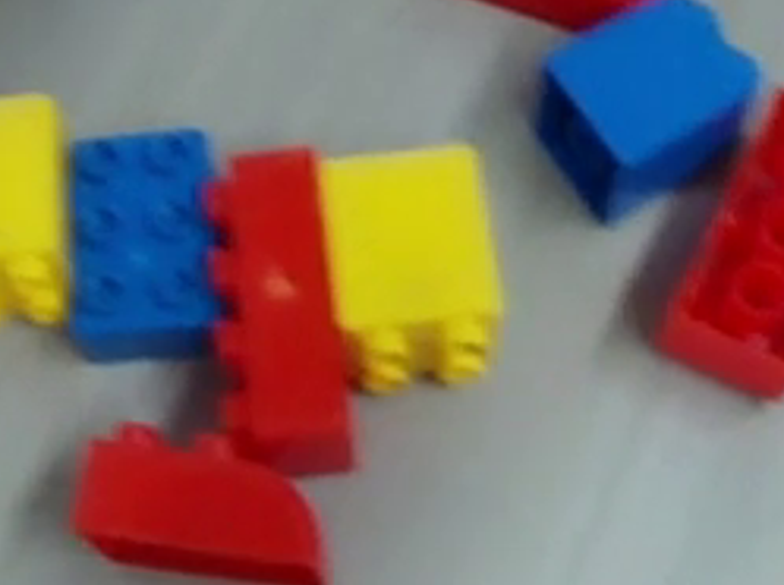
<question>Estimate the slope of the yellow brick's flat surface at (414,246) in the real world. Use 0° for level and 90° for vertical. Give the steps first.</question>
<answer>Normal (right, down, forward): [-0.02, -0.36, -0.93]
Up: [-0.01, -0.38, -0.93]
Result: 1 degree</answer>
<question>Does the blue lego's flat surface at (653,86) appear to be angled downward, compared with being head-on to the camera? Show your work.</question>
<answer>Normal (right, down, forward): [-0.01, -0.37, -0.93]
Result: no</answer>
